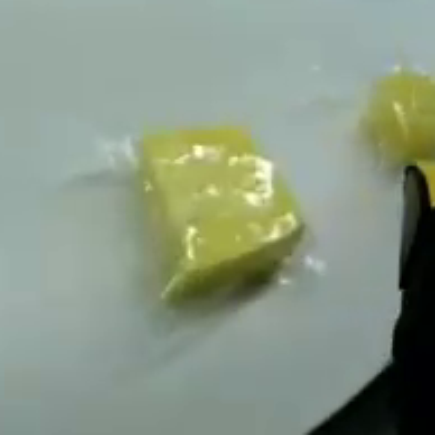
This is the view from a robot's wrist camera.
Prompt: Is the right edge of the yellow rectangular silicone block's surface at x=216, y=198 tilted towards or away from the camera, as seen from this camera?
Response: Away.

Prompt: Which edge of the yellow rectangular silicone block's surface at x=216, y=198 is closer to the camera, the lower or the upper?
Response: Lower.

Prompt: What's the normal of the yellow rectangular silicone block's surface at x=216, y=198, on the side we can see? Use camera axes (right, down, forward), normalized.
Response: x=0.34, y=-0.52, z=-0.78

